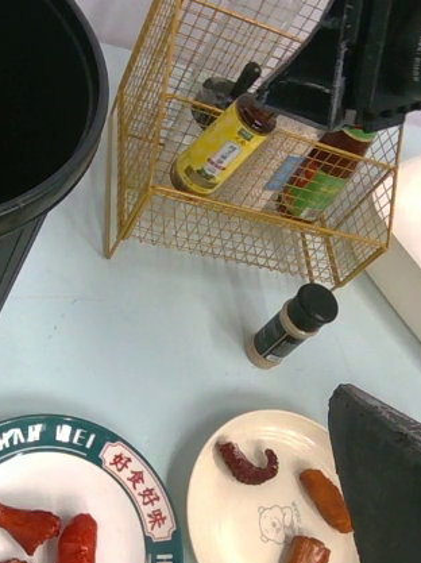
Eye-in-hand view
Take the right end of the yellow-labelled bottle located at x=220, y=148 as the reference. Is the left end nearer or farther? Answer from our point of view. farther
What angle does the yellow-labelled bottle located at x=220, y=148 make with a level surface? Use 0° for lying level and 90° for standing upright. 79 degrees
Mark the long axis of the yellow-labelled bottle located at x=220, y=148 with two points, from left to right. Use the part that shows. x=177, y=190 and x=265, y=105
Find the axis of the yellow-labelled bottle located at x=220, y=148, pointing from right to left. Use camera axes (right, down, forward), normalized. (-0.58, 0.40, 0.71)
